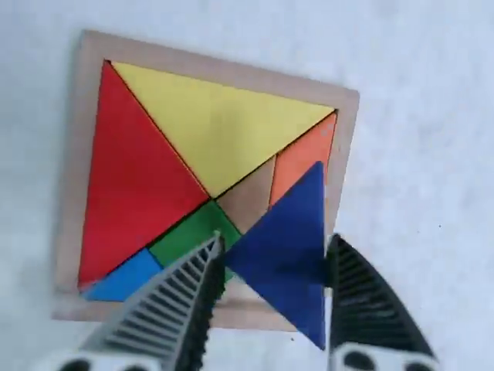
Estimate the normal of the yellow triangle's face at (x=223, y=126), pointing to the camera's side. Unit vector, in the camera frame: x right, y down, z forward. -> [0.22, 0.09, -0.97]
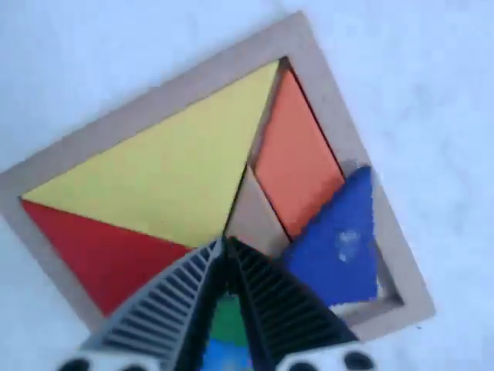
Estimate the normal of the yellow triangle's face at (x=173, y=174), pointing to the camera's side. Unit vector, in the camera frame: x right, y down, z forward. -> [-0.03, 0.27, -0.96]
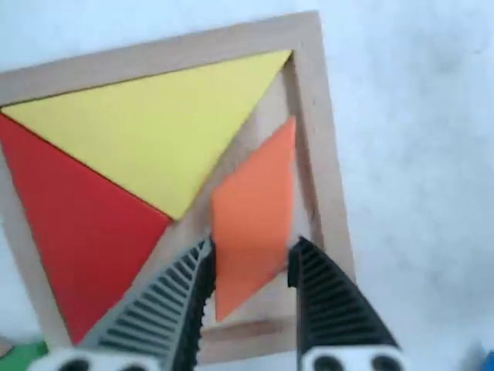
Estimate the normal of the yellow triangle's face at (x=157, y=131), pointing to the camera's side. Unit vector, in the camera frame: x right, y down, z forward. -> [0.01, 0.16, -0.99]
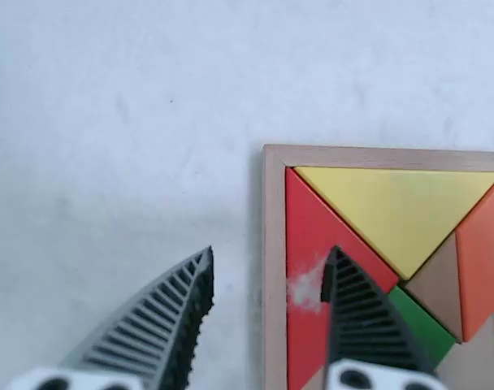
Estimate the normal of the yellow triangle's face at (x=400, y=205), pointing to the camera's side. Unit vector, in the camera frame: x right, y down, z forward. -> [0.10, -0.17, -0.98]
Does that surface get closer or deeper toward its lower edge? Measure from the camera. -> closer
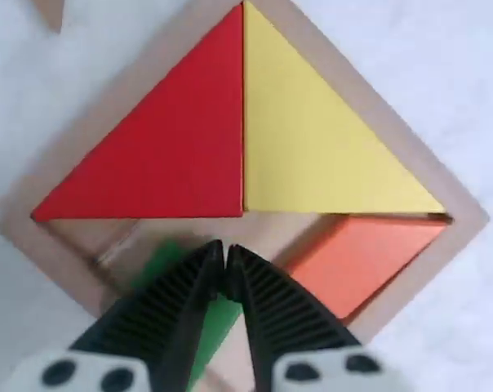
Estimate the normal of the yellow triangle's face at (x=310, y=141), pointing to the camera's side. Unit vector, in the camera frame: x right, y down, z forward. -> [0.10, 0.06, -0.99]
